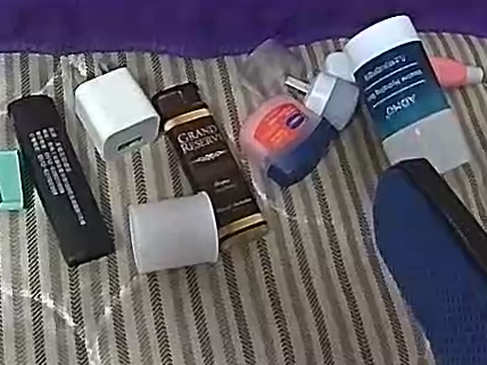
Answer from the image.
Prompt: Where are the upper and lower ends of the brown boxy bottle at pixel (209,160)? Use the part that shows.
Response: (166,87) and (253,233)

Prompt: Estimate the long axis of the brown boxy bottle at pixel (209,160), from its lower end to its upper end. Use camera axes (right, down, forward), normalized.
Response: [-0.50, -0.82, 0.29]

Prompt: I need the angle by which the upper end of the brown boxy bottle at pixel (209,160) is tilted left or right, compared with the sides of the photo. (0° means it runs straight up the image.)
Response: 31 degrees left

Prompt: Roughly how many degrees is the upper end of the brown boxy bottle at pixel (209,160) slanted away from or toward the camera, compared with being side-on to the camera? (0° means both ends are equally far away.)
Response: 20 degrees away

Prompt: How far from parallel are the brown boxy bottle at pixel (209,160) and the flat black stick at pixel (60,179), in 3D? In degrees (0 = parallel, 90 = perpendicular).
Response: 3 degrees

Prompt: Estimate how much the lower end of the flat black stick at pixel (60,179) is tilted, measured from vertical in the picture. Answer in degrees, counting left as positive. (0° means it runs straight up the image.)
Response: -22

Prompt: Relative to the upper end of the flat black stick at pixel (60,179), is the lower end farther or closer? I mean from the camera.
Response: closer

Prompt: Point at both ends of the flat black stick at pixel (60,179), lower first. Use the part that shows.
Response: (94,263) and (27,94)

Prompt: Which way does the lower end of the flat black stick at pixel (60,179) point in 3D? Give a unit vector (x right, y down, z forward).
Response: [0.46, 0.84, -0.28]

